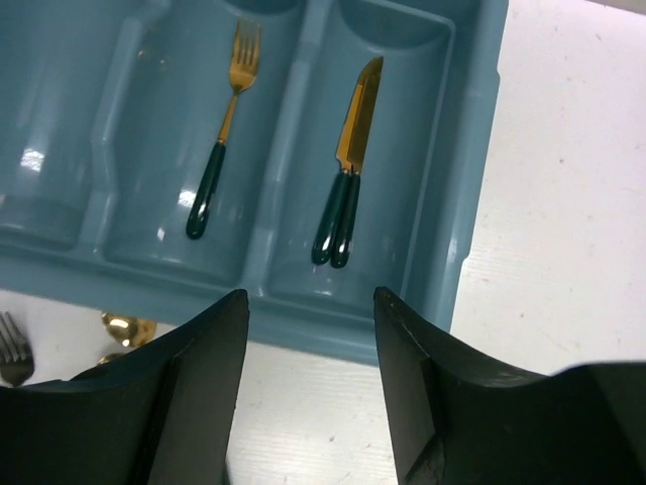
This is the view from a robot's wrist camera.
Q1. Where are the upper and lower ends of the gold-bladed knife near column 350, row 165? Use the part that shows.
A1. column 371, row 54 and column 330, row 267

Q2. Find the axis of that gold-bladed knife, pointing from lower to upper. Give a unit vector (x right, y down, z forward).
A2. x=0.19, y=-0.97, z=0.14

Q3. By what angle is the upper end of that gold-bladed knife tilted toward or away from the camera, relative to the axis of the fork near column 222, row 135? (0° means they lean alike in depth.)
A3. Away from the camera by 1 degree

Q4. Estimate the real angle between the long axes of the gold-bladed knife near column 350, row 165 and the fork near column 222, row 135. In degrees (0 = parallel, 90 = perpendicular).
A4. 4 degrees

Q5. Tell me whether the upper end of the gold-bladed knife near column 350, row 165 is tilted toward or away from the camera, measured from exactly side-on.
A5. Away from the camera

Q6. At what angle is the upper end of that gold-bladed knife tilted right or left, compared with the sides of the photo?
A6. Right by 11 degrees

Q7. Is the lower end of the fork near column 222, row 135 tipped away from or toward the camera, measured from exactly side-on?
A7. Toward the camera

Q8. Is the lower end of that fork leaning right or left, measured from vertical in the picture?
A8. Left

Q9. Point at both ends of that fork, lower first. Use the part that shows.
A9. column 191, row 238 and column 256, row 23

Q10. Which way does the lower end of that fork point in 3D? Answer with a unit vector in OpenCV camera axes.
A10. x=-0.25, y=0.96, z=-0.11

